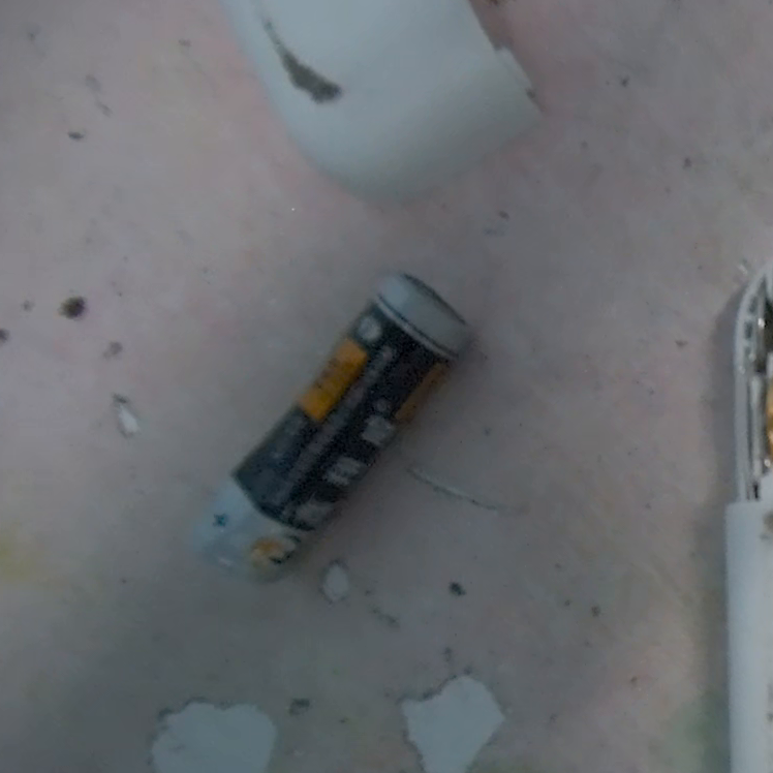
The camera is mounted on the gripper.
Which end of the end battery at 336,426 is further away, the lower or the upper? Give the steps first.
Ends: lower 229,570; upper 436,292
Axis, upper to lower (right, down, forward): (-0.56, 0.78, 0.28)
Result: The lower end.
